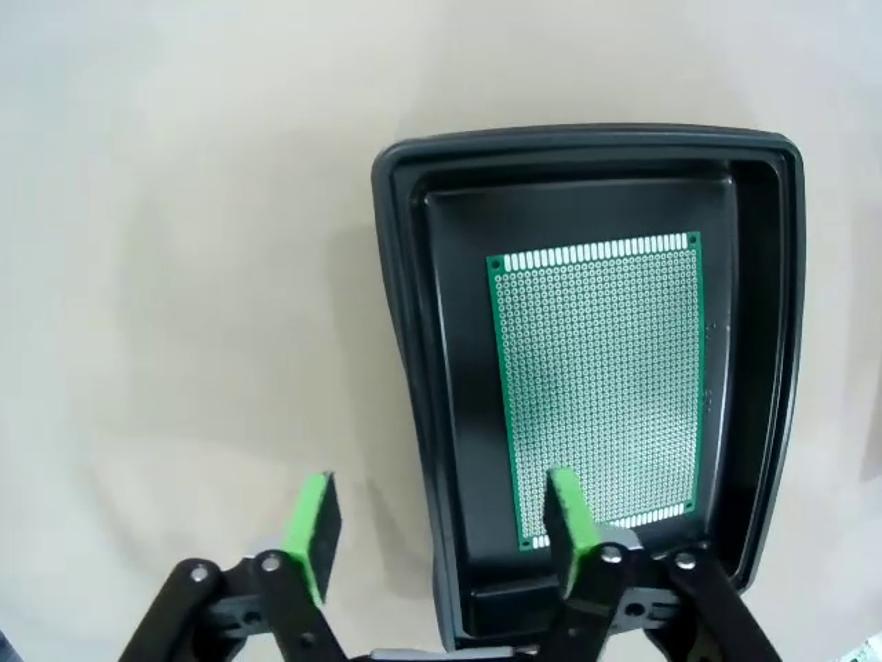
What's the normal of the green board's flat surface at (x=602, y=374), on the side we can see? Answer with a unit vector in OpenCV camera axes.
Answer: [0.05, 0.24, -0.97]
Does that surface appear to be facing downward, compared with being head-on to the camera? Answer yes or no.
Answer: yes
